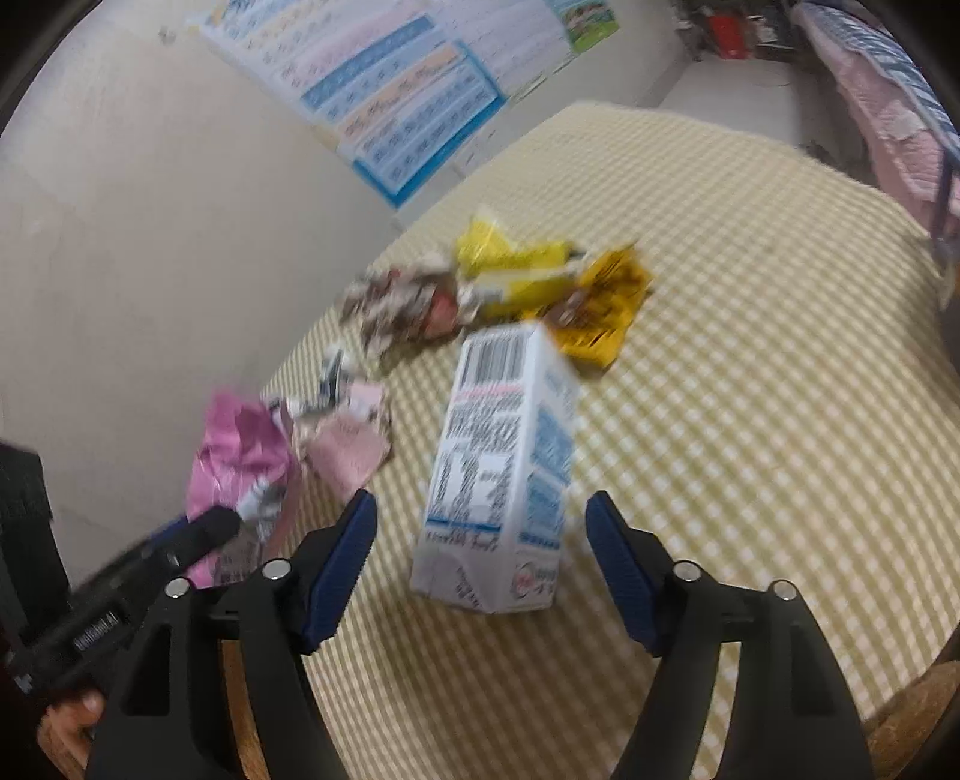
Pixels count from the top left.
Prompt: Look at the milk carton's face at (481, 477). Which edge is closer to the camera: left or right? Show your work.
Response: Normal (right, down, forward): (-0.50, -0.46, -0.74)
Result: Right.

